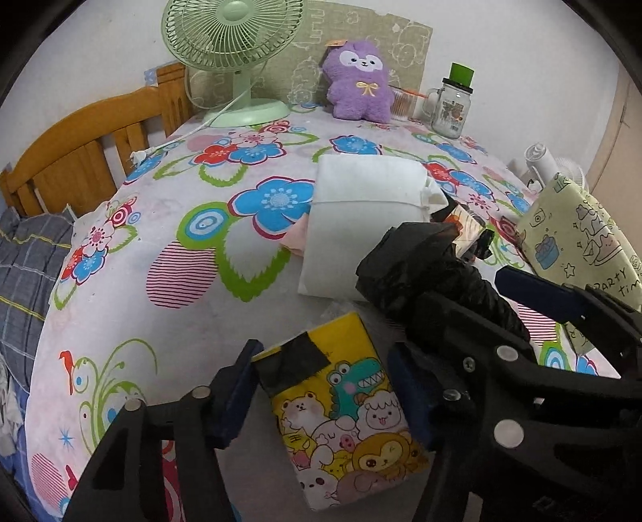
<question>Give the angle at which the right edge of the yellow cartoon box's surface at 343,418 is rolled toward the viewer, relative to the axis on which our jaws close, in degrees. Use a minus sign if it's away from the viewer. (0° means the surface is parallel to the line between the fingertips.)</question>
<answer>8</answer>
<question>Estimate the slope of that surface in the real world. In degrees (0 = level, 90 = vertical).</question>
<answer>16°</answer>
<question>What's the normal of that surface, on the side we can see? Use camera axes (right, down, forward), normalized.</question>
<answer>[-0.14, -0.53, -0.84]</answer>
